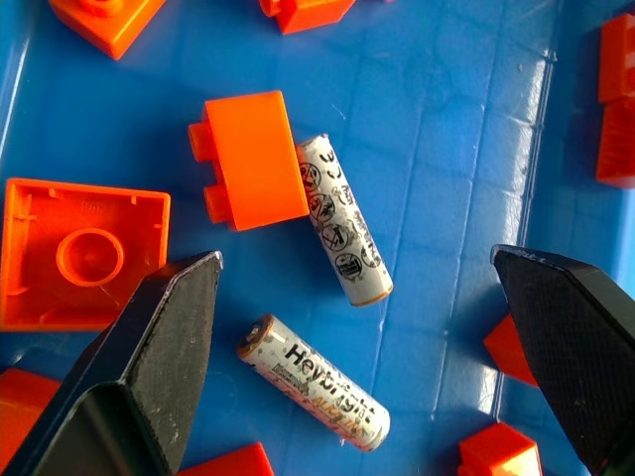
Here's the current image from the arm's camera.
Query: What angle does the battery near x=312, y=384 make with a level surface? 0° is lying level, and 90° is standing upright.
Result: 1 degree.
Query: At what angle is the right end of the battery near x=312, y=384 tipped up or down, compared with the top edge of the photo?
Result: 38 degrees down.
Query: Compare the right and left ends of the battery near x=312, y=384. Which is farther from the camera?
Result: The right end.
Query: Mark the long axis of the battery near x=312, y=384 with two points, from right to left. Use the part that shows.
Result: x=383, y=440 and x=247, y=332
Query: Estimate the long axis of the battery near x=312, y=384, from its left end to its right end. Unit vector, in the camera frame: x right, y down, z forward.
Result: x=0.70, y=0.66, z=0.26
